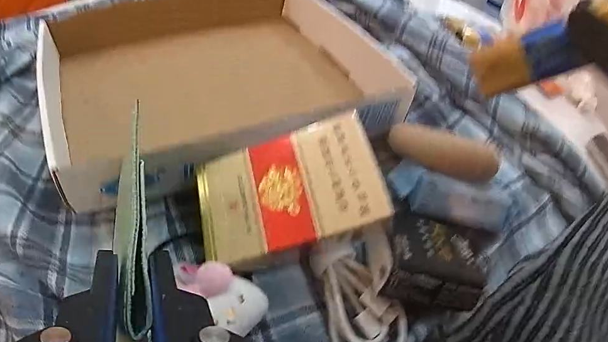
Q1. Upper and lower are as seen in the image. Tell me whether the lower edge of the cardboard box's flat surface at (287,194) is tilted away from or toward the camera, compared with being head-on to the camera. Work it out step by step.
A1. Normal (right, down, forward): (-0.19, -0.46, -0.87)
Result: toward the camera

